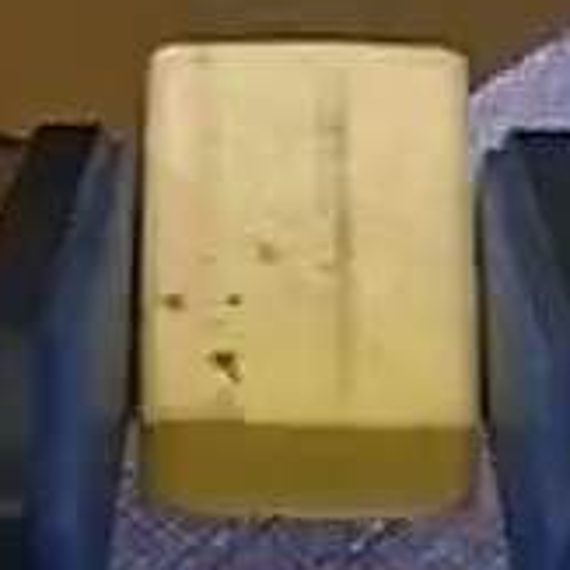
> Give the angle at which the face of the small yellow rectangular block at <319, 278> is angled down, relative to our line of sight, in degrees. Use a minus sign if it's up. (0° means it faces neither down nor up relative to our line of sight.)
-29
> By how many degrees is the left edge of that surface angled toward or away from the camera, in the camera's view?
2 deg toward the camera
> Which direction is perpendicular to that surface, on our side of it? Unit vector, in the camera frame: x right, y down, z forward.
[0.02, -0.49, -0.87]
